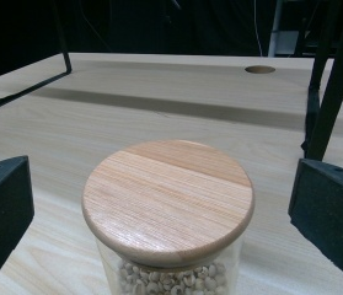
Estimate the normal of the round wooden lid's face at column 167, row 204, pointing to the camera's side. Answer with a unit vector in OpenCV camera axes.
(-0.04, -0.84, -0.54)
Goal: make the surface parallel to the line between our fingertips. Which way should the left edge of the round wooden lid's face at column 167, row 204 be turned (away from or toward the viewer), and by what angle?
Turn it 7° toward the viewer.
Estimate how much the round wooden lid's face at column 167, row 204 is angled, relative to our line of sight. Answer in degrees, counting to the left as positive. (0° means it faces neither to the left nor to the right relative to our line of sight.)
3
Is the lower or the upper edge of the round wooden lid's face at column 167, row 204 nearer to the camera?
The lower edge.
